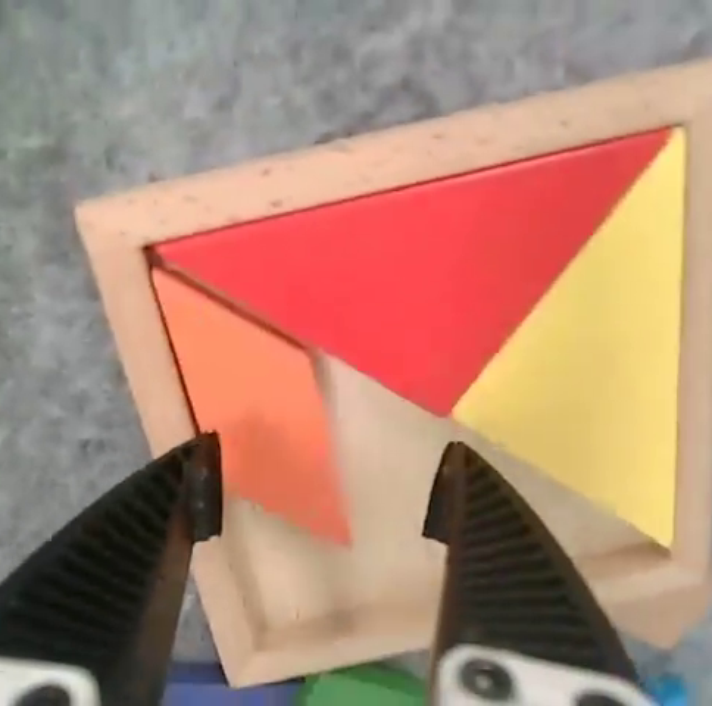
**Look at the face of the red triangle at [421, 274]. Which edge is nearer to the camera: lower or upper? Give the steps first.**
Normal (right, down, forward): (0.24, 0.36, -0.90)
Result: Upper.

